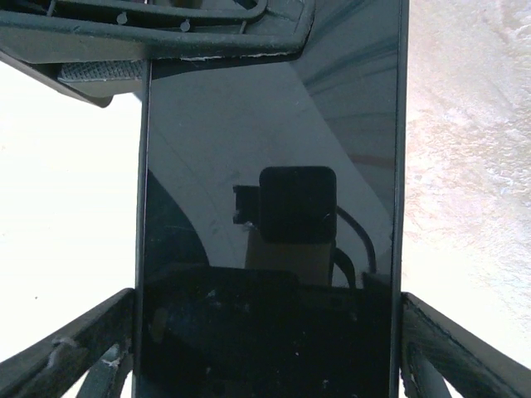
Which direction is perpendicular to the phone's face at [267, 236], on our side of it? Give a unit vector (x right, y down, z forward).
(-0.10, -0.07, -0.99)
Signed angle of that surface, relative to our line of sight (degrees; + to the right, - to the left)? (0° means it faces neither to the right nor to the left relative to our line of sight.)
-5
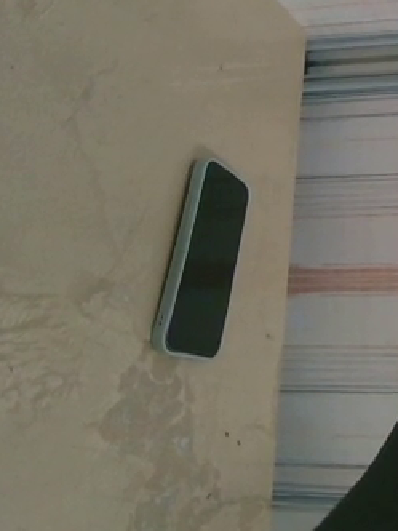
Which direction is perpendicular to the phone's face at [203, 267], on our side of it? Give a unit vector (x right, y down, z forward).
(0.83, 0.03, -0.56)
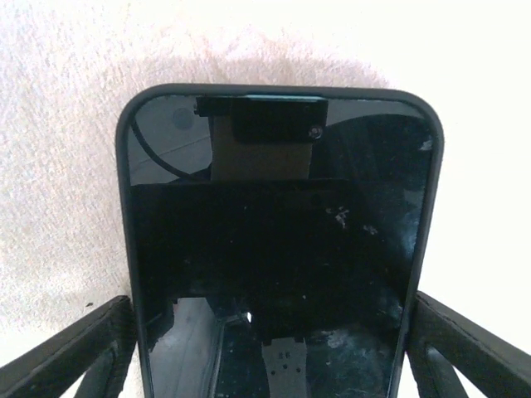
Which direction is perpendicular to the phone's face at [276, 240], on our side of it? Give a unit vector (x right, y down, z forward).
(0.02, 0.26, -0.96)
